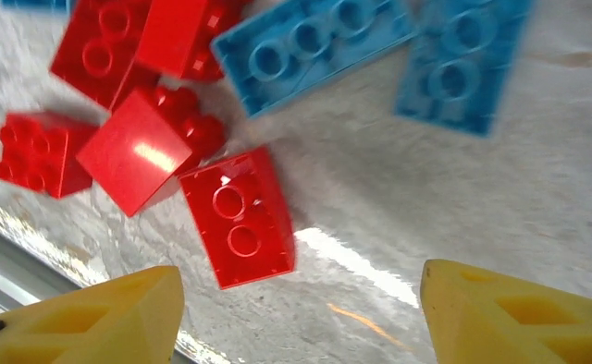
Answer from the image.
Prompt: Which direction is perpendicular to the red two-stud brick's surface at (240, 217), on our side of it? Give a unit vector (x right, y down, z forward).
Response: [-0.16, 0.20, -0.97]

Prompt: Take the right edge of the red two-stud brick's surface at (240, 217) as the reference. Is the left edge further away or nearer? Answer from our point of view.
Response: further away

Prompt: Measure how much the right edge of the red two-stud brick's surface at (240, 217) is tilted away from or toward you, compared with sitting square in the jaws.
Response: 9 degrees toward

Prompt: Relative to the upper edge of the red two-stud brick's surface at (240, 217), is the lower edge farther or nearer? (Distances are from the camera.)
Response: farther

